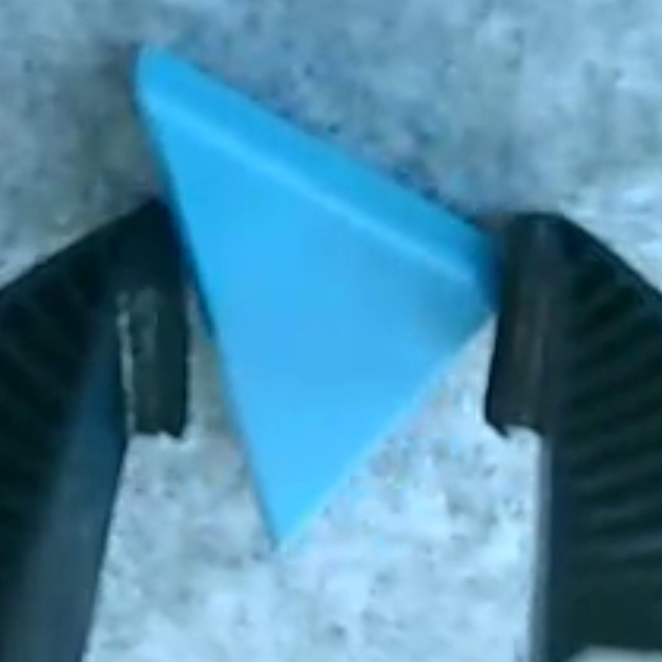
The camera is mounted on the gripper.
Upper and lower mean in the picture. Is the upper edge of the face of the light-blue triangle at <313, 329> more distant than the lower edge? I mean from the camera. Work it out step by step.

Normal (right, down, forward): x=0.01, y=0.58, z=-0.81
Result: no

